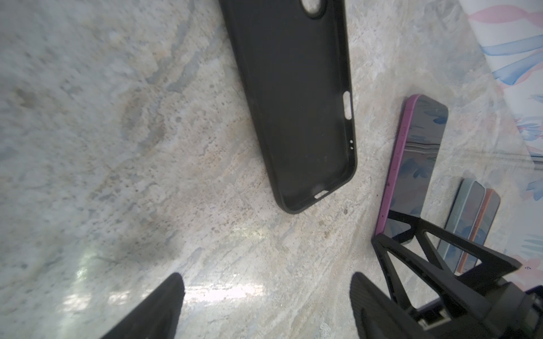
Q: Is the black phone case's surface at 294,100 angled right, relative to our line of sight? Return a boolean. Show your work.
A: Normal (right, down, forward): [0.49, 0.17, -0.85]
Result: True
